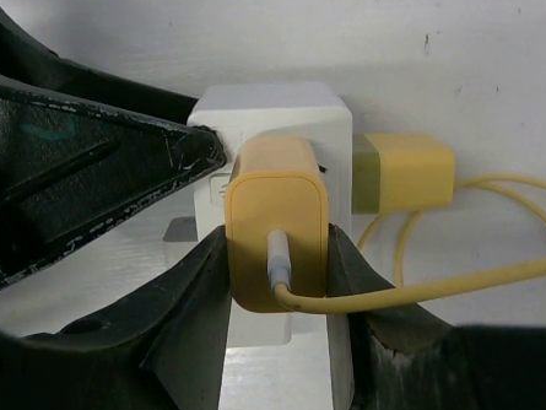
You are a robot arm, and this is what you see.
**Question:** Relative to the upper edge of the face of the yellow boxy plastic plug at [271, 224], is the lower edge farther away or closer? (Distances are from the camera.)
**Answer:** farther away

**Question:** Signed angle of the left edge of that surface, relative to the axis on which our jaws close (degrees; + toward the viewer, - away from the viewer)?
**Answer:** 3

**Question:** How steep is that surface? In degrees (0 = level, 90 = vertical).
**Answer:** 13 deg

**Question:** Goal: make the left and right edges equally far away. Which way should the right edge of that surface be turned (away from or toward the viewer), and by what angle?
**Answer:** turn it 1 deg away from the viewer

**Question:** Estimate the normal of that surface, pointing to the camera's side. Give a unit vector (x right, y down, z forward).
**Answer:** (-0.01, 0.26, -0.97)

